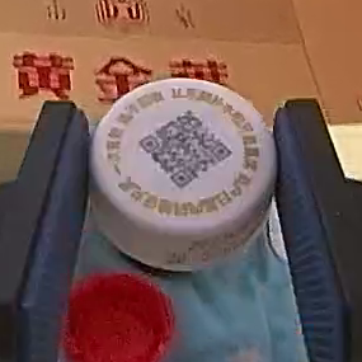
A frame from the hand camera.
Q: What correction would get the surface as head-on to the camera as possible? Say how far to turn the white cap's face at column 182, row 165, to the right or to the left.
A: turn it to the right by 3 degrees
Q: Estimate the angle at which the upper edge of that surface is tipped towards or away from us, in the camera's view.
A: away from us by 23 degrees
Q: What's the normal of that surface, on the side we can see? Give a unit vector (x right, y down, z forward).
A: (-0.05, -0.37, -0.93)
